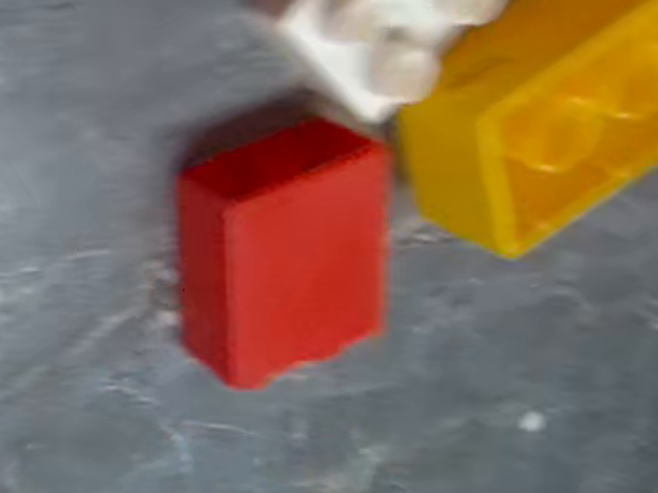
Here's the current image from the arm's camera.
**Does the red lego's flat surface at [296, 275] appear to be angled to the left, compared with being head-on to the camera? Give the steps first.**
Normal (right, down, forward): (0.66, 0.42, -0.62)
Result: no

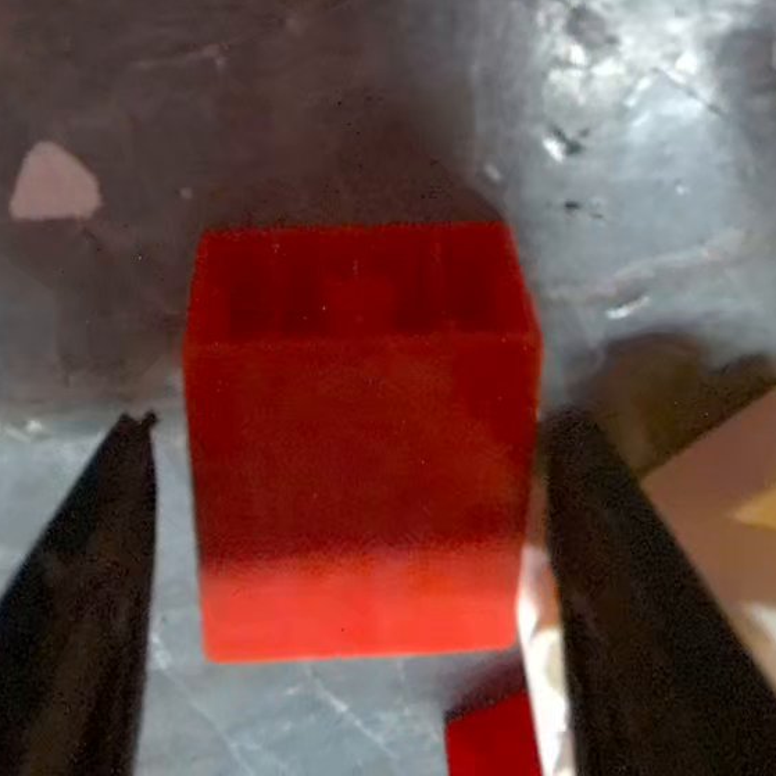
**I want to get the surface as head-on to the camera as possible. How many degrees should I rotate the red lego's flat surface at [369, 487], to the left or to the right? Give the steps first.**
Normal (right, down, forward): (0.06, 0.68, -0.73)
Result: turn it left by 4 degrees

